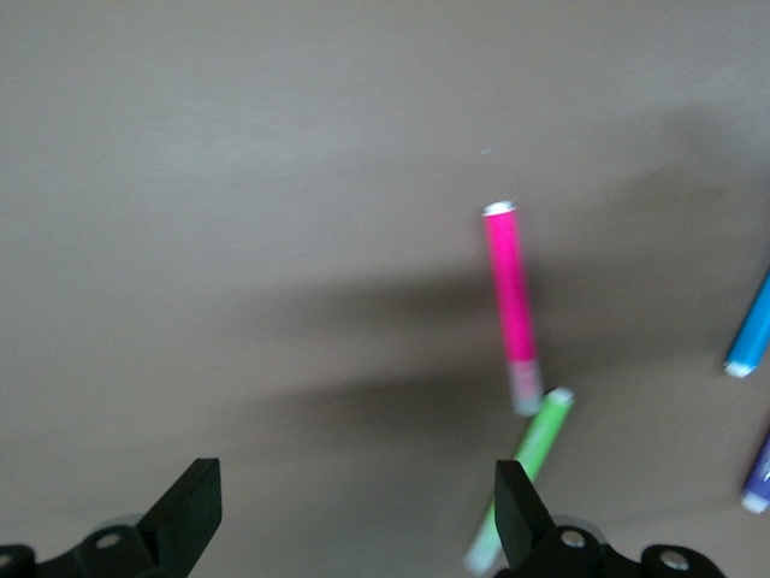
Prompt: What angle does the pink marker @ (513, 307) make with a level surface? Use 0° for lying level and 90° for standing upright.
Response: 2°.

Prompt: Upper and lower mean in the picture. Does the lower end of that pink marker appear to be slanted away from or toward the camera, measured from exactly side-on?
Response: Away.

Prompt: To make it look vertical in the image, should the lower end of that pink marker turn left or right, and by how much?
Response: Turn it 9° left.

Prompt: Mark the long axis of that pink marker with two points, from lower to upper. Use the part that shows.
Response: (530, 415) and (497, 202)

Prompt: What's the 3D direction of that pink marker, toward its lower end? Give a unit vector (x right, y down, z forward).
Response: [0.21, 0.95, 0.22]

